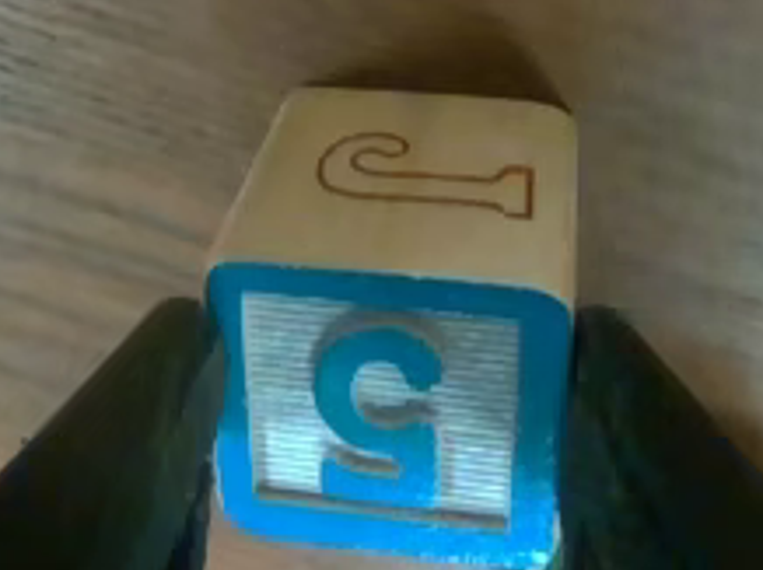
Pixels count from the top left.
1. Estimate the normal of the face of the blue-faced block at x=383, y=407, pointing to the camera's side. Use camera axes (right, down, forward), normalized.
(-0.12, 0.51, -0.85)
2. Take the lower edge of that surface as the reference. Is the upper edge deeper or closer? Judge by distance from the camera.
closer
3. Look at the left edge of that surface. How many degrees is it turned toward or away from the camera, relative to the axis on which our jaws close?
away from the camera by 6 degrees
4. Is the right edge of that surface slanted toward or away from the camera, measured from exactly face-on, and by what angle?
toward the camera by 8 degrees
